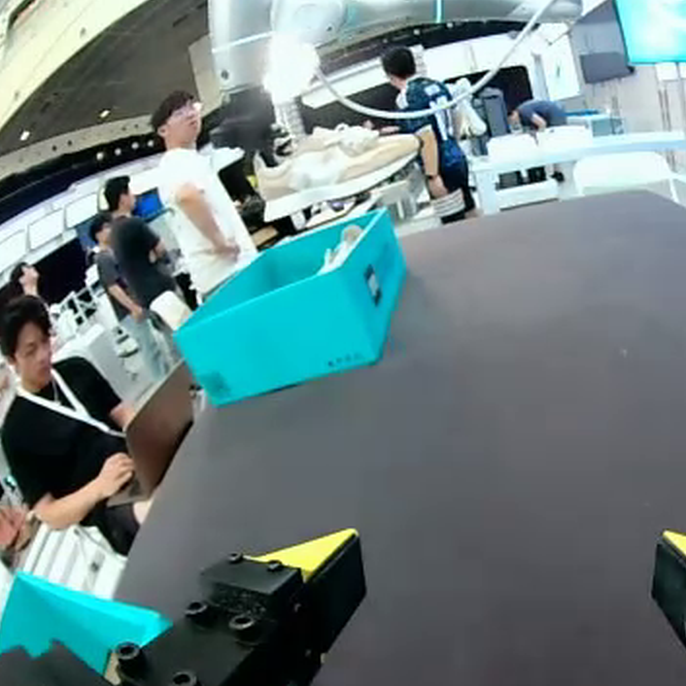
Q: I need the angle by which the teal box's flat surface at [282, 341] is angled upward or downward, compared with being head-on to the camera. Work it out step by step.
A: Normal (right, down, forward): [-0.21, 0.52, -0.83]
Result: Down by 33 degrees.
